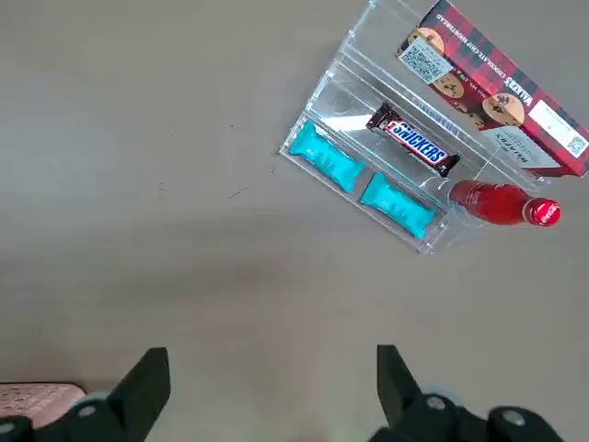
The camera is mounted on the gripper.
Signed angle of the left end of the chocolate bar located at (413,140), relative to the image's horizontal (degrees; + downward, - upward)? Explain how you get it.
Ends: left (375,111); right (451,171)
Result: -38
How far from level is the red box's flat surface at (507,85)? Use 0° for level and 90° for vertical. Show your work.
Normal (right, down, forward): x=0.00, y=0.14, z=-0.99
Up: x=0.01, y=0.16, z=-0.99
Result: 1 degree
